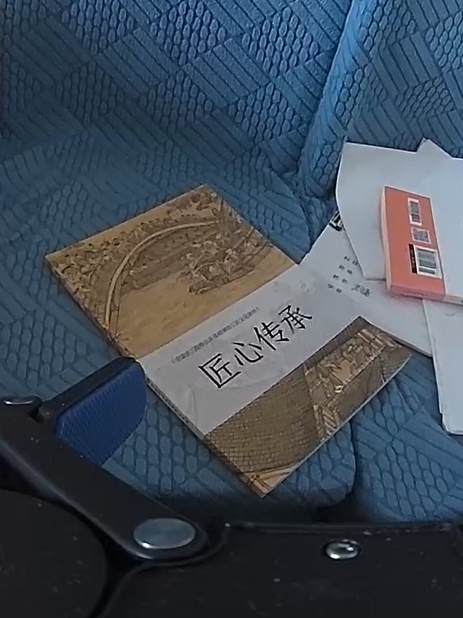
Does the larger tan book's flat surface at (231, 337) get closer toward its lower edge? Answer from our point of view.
yes
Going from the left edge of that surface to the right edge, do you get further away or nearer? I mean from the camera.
further away
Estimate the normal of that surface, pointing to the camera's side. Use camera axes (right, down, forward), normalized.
x=0.19, y=-0.64, z=-0.75
